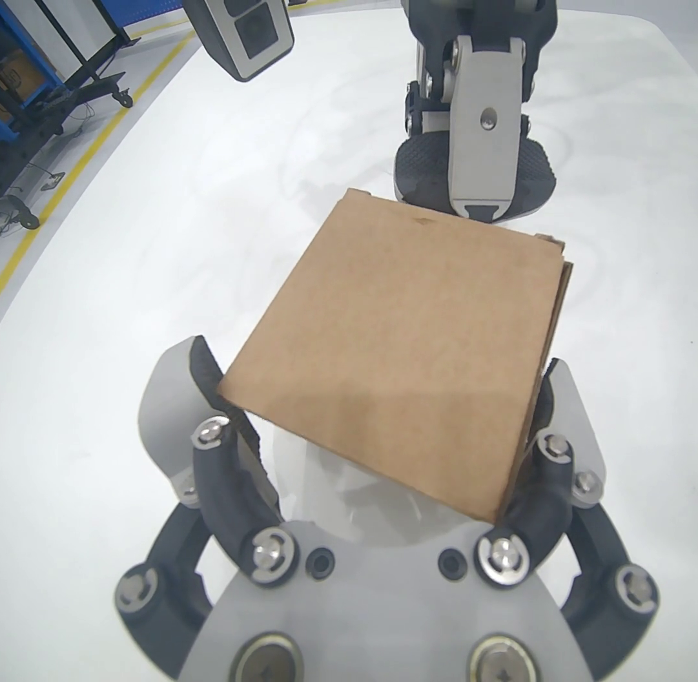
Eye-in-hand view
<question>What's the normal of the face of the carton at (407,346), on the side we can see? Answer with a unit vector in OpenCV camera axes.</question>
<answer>x=-0.13, y=-0.37, z=-0.92</answer>
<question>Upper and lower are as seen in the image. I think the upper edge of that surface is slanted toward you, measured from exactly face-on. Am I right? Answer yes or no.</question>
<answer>No</answer>
